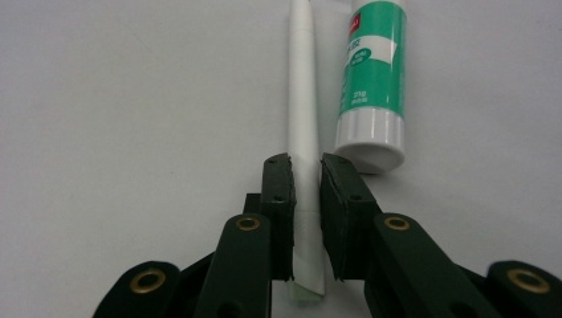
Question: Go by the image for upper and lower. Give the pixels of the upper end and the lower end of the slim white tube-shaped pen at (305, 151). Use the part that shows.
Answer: (299, 0) and (310, 298)

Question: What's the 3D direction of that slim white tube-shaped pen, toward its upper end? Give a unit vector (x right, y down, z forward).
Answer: [0.01, -0.88, 0.47]

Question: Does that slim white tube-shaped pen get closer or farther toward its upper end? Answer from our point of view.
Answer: farther

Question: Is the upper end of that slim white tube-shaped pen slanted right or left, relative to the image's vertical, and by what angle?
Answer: left by 2°

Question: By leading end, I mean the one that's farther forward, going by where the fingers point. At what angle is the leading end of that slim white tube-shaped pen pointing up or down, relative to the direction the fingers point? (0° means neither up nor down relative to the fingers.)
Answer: up by 44°

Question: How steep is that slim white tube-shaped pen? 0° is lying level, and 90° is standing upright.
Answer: 2°

